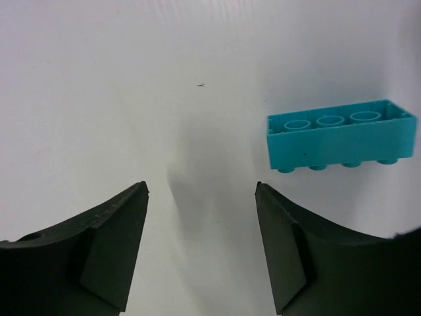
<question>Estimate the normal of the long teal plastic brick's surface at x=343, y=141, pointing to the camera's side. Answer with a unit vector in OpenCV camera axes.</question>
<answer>(-0.19, 0.42, -0.89)</answer>
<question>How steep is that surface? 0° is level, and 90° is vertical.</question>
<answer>2 deg</answer>
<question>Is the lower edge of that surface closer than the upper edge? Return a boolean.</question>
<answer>false</answer>
